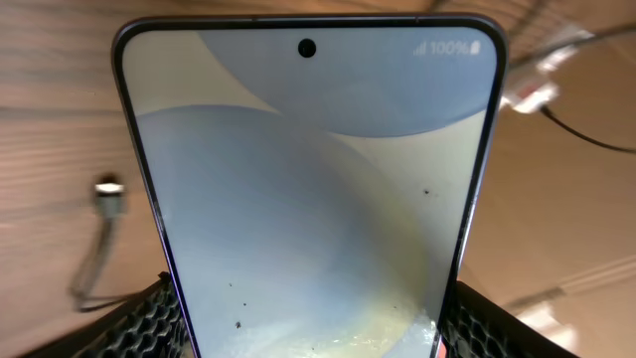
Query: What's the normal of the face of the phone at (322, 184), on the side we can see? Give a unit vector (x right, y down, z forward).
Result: x=-0.02, y=0.45, z=-0.89
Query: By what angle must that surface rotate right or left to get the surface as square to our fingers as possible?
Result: turn it right by 1 deg
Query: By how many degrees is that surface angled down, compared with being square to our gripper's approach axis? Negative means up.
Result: 1
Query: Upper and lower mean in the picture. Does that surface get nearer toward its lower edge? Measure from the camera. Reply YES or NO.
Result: NO
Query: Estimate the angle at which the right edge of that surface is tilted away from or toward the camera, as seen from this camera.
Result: 0 deg
